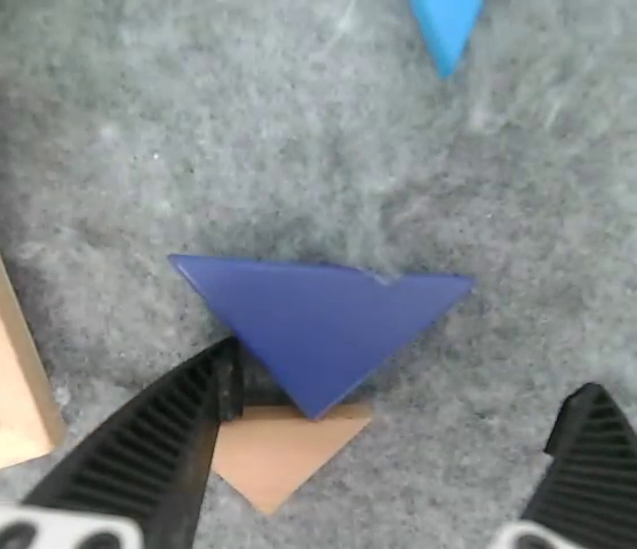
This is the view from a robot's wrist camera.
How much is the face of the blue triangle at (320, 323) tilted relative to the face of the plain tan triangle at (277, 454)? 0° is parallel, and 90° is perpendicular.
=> 2°
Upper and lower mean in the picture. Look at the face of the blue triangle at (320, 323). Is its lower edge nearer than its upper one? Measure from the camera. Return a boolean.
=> false
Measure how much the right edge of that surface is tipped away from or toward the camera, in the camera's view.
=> away by 5°
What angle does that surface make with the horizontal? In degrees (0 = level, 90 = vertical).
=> 2°
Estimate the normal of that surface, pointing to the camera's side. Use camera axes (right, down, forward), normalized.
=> x=0.08, y=0.14, z=-0.99
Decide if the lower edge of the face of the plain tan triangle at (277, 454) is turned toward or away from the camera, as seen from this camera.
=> away
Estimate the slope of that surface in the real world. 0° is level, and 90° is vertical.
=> 1°
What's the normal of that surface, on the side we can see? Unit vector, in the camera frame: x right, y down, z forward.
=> x=0.07, y=0.16, z=-0.98
